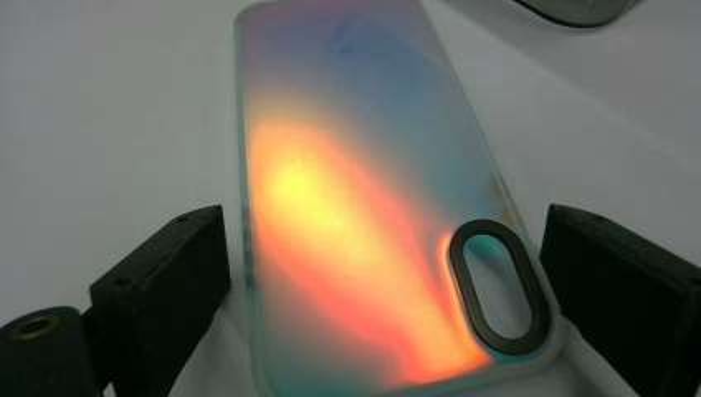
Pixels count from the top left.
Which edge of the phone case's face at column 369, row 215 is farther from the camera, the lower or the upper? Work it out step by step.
Normal (right, down, forward): [-0.04, -0.45, -0.89]
Result: upper

